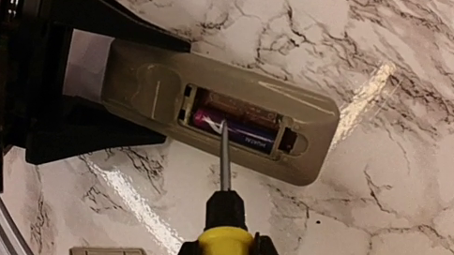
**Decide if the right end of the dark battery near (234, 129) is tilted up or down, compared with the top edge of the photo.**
Down

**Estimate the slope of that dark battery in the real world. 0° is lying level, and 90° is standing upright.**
2°

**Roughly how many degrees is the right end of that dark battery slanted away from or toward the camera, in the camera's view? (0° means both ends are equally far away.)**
Toward by 10°

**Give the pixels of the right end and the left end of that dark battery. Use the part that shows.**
(274, 144) and (194, 113)

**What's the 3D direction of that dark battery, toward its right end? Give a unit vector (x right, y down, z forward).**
(0.92, 0.36, -0.19)

